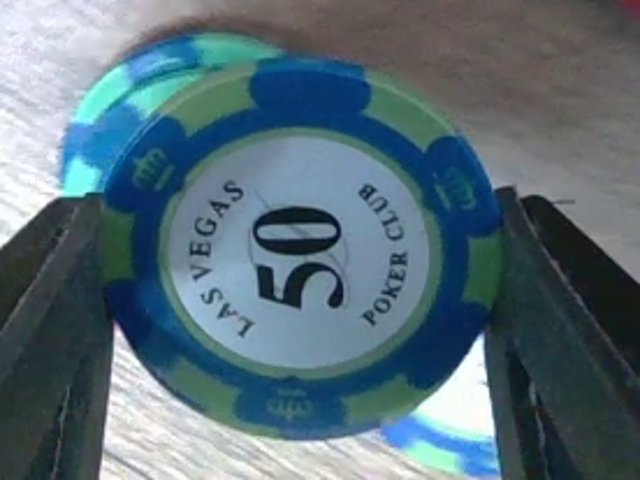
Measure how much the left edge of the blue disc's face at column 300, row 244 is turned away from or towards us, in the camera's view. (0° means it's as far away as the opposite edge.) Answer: 0 degrees.
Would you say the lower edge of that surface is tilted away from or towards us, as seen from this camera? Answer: Away.
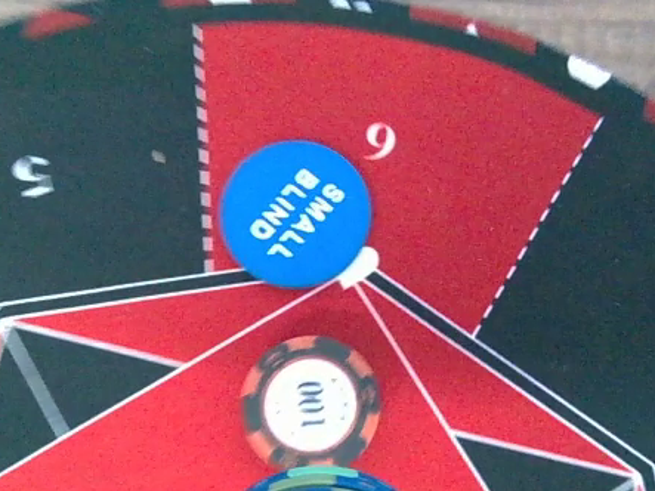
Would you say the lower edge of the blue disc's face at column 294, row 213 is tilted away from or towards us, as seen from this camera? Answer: Towards.
